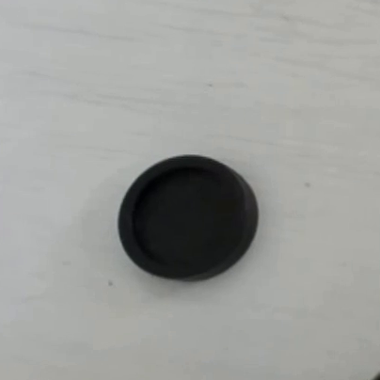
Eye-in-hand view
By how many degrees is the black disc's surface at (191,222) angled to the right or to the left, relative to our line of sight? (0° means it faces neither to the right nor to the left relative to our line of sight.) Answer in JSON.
{"direction": "left", "degrees": 25}
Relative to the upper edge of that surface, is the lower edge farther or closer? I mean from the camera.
closer
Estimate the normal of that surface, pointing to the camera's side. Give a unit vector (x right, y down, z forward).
(-0.42, -0.22, -0.88)
